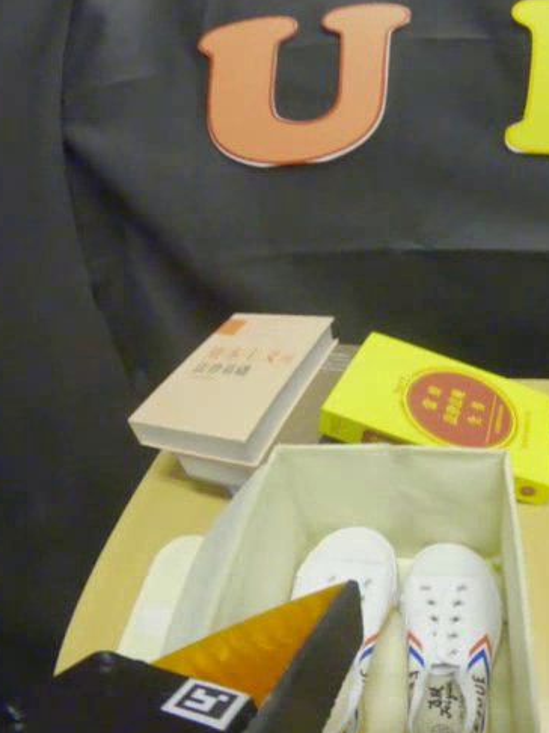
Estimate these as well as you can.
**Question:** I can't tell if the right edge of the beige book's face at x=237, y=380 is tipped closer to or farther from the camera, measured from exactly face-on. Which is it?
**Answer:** Closer

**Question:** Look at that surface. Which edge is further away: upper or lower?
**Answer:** Upper

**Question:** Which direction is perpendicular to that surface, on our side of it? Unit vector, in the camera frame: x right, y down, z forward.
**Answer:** (-0.19, -0.83, -0.52)

